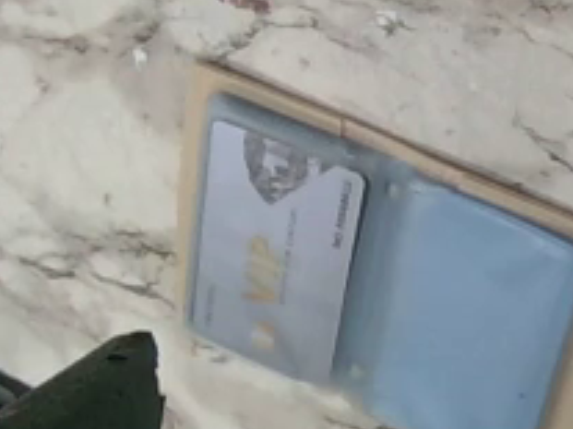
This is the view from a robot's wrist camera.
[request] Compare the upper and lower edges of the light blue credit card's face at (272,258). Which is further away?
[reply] Lower.
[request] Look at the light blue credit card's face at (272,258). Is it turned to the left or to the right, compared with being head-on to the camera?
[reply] Left.
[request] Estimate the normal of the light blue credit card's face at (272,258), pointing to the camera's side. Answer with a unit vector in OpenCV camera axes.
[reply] (-0.50, 0.41, -0.76)
